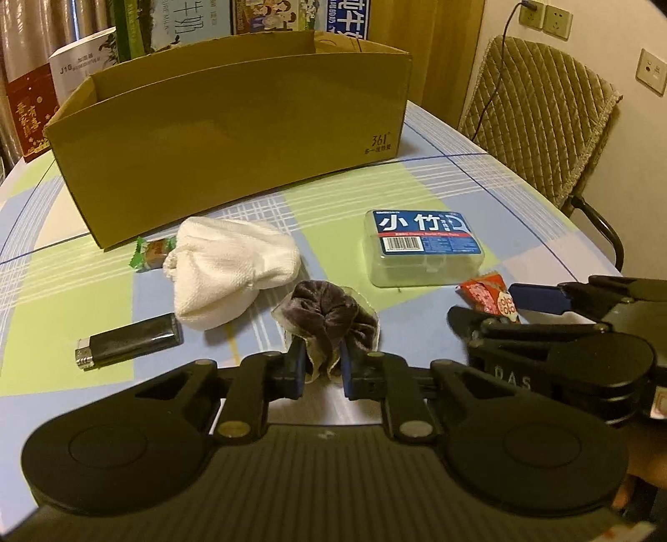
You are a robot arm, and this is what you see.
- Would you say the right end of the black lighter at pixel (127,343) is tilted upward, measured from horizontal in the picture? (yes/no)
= Yes
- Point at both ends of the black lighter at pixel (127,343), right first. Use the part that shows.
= (181,326) and (74,359)
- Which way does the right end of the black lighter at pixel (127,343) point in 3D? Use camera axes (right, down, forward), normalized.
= [0.89, -0.30, 0.36]
